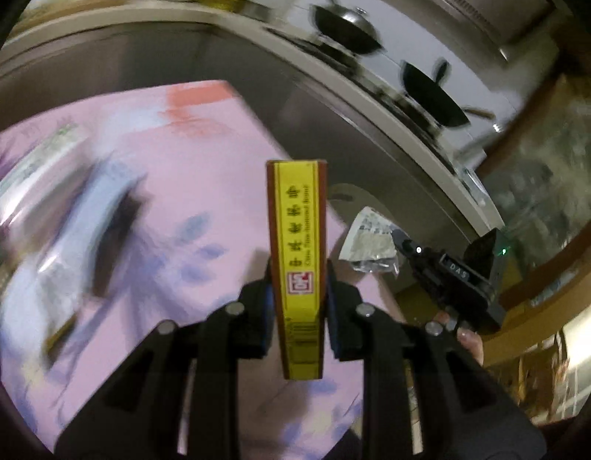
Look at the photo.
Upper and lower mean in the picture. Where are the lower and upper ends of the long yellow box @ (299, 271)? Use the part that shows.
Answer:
(302, 381) and (297, 159)
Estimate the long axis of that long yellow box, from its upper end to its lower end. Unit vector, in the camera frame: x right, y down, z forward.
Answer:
[0.02, 0.96, 0.29]
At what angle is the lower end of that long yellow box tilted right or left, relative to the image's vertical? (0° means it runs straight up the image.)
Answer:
1 degree right.
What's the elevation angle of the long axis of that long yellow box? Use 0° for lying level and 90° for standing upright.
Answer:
42 degrees.
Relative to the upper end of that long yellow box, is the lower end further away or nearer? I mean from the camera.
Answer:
Further away.
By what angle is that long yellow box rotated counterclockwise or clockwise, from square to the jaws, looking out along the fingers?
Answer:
2 degrees counterclockwise.
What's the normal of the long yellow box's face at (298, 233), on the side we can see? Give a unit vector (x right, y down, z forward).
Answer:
[-0.04, 0.32, -0.95]
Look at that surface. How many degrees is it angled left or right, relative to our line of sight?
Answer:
2 degrees left.
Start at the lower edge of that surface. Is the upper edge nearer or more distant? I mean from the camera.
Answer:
Nearer.
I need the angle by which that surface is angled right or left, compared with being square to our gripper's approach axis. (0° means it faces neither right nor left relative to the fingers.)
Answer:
2 degrees left.
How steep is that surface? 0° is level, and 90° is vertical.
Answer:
59 degrees.
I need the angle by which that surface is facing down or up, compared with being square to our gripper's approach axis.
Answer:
1 degree up.
